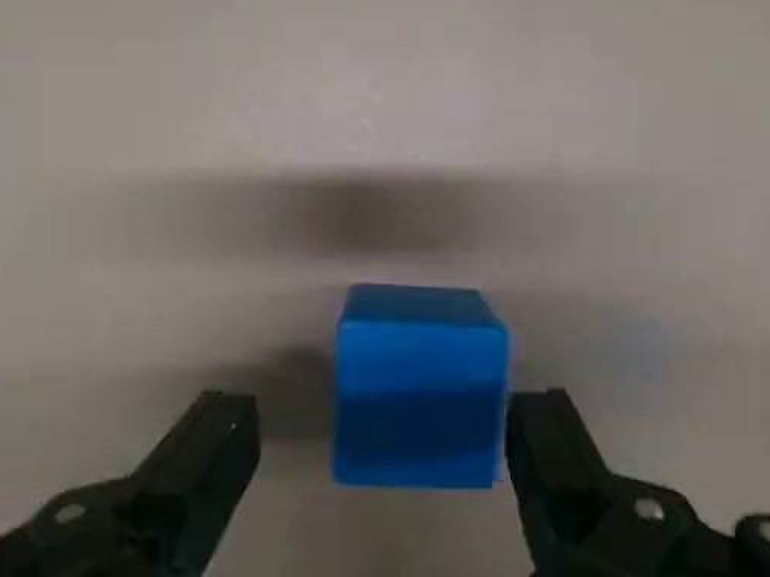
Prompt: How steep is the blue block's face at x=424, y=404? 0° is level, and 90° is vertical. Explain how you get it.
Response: Normal (right, down, forward): [-0.01, 0.21, -0.98]
Up: [0.00, 0.21, -0.98]
Result: 1°

